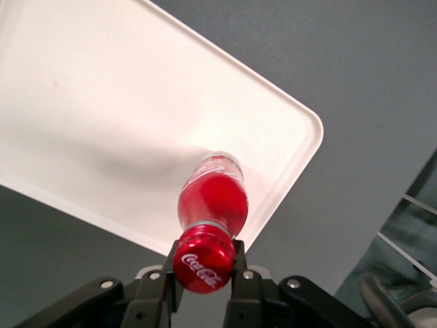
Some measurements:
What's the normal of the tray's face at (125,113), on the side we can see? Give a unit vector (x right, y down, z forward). x=0.10, y=0.29, z=-0.95
